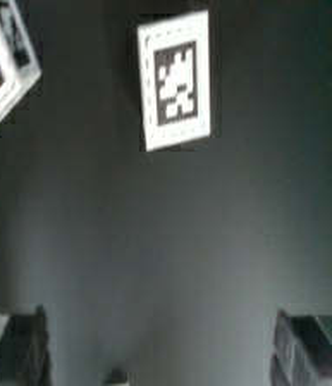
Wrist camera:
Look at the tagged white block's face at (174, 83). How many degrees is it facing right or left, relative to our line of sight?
9 degrees right
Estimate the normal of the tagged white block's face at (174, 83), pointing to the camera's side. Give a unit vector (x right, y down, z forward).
(0.13, 0.31, -0.94)
